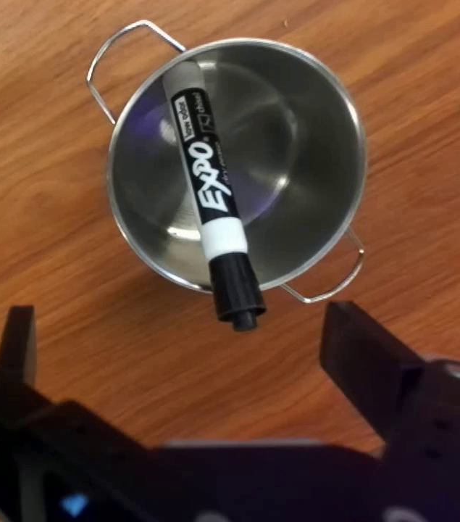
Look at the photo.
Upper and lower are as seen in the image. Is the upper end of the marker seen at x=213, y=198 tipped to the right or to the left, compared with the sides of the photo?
To the left

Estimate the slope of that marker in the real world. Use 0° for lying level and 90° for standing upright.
35 degrees

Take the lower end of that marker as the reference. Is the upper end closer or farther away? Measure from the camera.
Farther away

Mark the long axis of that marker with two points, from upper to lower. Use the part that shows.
x=180, y=62 and x=245, y=330

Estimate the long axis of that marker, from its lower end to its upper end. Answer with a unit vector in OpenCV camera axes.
[-0.22, -0.94, 0.26]

